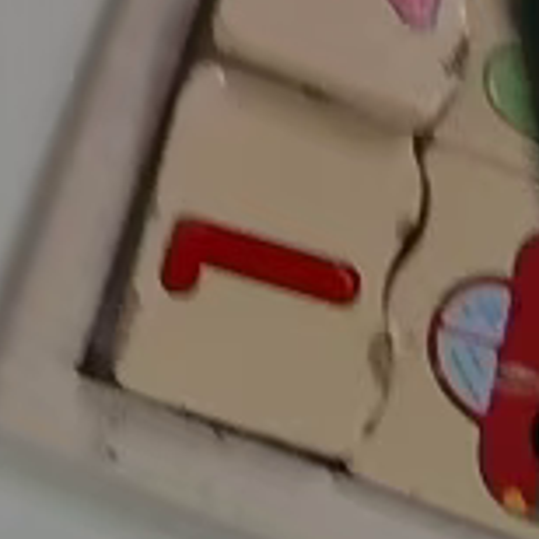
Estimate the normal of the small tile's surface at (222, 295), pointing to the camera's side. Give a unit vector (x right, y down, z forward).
x=0.16, y=-0.12, z=-0.98

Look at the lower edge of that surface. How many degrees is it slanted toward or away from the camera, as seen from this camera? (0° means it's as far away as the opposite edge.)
toward the camera by 6°

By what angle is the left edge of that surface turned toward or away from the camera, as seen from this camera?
toward the camera by 7°

